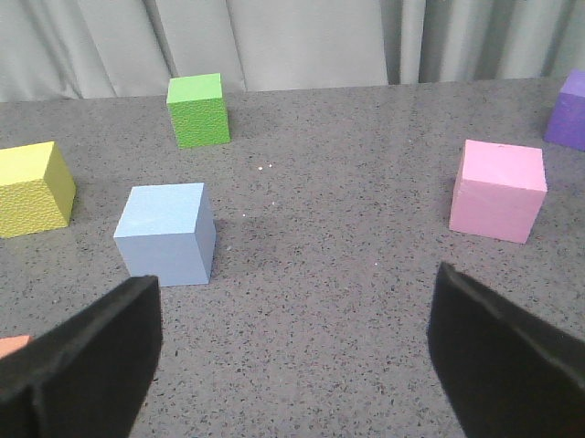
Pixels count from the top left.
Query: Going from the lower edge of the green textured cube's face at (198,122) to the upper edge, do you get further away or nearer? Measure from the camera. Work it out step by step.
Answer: Normal (right, down, forward): x=0.17, y=0.69, z=-0.71
Result: nearer
